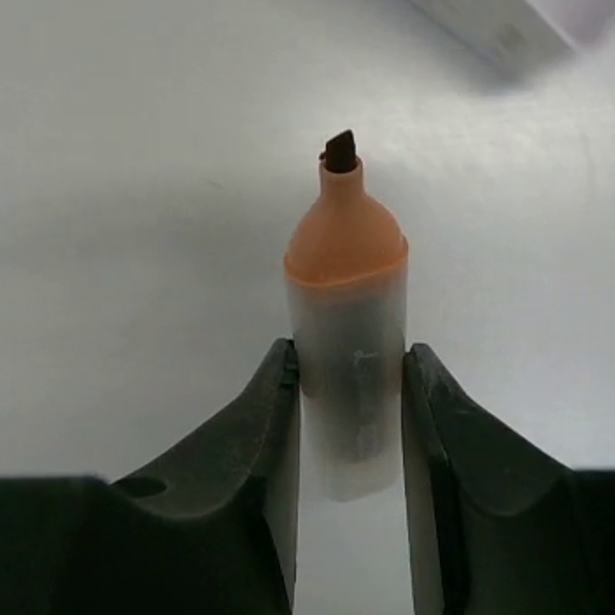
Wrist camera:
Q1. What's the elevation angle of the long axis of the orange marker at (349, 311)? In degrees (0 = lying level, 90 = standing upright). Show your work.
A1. Ends: upper (344, 132); lower (354, 498)
Axis, lower to upper (right, down, forward): (-0.05, -0.85, -0.52)
Up: (-0.06, 0.19, -0.98)
Result: 21°

